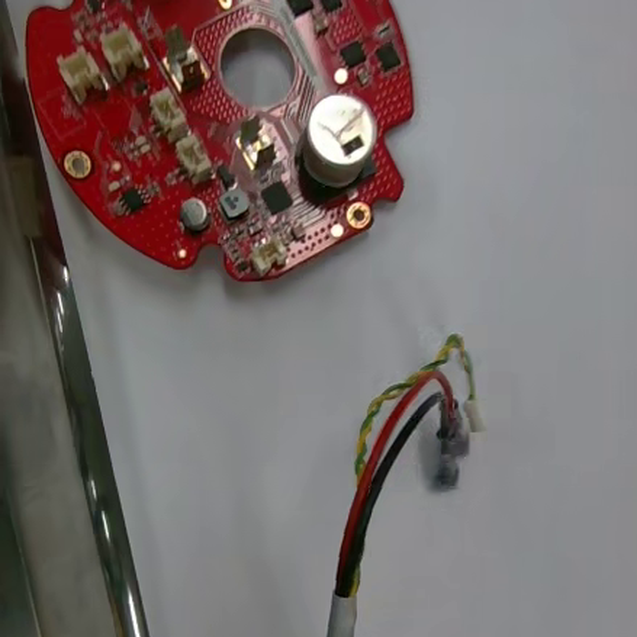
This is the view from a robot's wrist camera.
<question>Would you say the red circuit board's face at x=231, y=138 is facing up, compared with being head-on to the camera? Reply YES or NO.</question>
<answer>YES</answer>
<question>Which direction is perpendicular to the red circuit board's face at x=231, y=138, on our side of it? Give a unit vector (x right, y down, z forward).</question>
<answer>(0.11, -0.12, -0.99)</answer>
